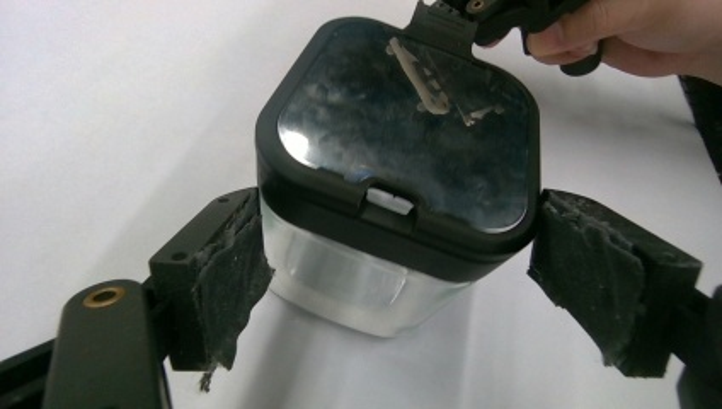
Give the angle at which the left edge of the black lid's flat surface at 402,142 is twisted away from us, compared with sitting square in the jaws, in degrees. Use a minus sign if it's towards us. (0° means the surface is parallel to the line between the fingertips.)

-11

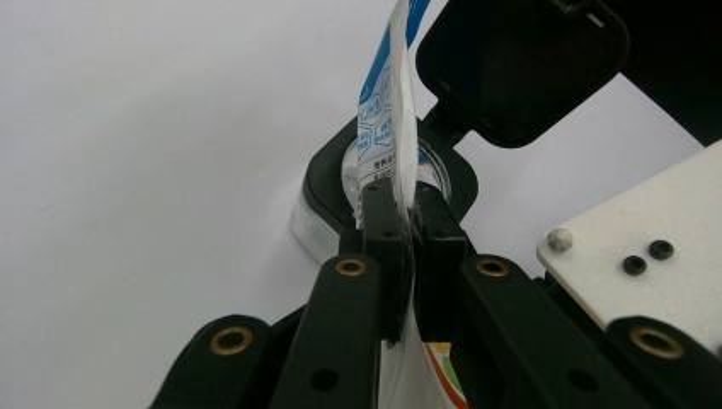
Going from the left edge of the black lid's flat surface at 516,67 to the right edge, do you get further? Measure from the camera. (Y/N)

N

